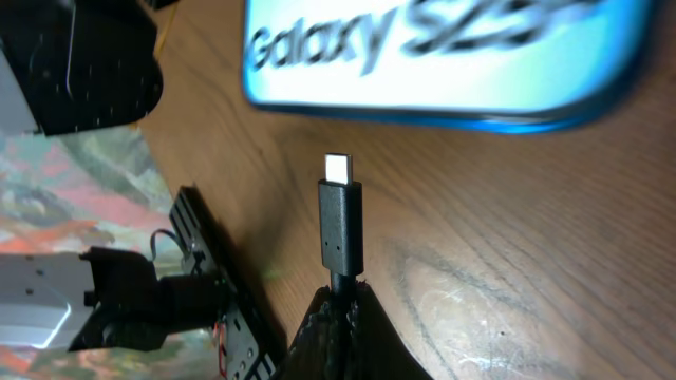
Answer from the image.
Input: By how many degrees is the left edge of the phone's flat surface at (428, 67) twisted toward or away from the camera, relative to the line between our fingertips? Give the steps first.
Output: Normal (right, down, forward): x=-0.71, y=0.04, z=-0.71
Line between the fingertips: x=1.00, y=0.01, z=0.00
Result: 45° away
